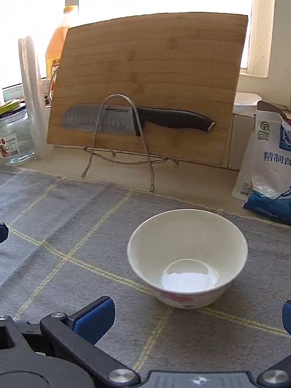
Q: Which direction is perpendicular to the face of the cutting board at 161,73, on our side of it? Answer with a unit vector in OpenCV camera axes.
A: x=-0.45, y=0.14, z=-0.88
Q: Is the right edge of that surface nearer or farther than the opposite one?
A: nearer
